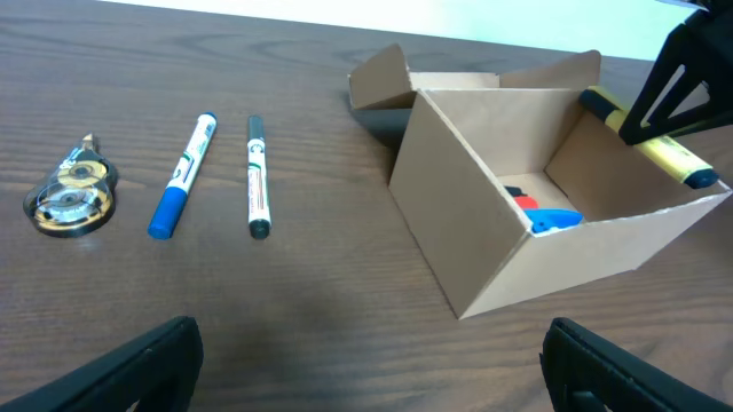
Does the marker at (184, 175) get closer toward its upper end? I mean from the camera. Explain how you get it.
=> Ends: upper (212, 113); lower (156, 238)
Axis, lower to upper (right, down, forward): x=-0.03, y=-0.74, z=0.67
Result: no
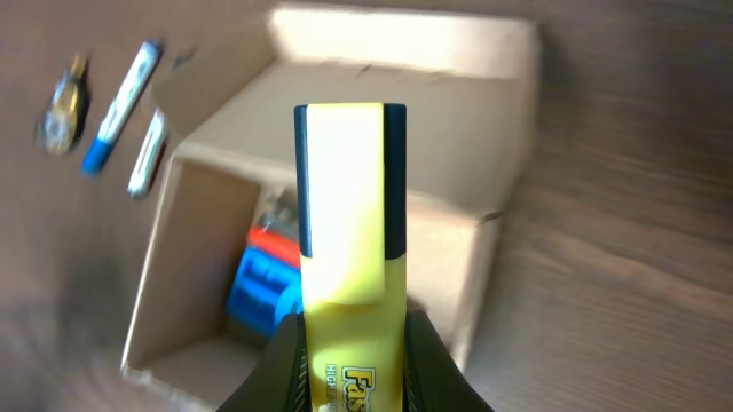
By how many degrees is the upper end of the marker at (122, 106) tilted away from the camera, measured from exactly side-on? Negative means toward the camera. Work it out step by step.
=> Ends: upper (156, 39); lower (87, 174)
Axis, lower to upper (right, down, forward): x=0.48, y=-0.88, z=-0.04
Result: -6
